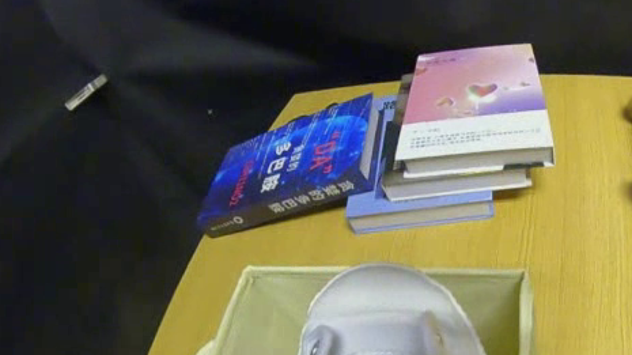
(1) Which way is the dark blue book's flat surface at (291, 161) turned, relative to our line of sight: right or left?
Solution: left
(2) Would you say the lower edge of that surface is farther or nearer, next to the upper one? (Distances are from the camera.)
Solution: nearer
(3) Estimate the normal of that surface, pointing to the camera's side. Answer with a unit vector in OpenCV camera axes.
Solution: x=-0.54, y=-0.62, z=-0.57
